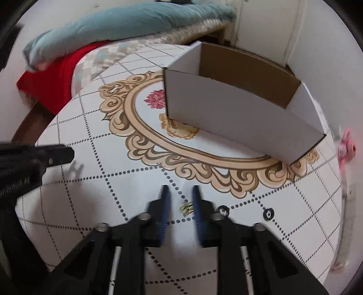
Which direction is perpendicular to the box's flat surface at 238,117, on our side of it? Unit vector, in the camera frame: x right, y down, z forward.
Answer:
(-0.39, 0.79, -0.47)
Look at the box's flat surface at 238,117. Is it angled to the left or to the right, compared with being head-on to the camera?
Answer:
Left.
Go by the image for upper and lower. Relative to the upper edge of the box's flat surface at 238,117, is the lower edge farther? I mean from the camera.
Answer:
Yep.
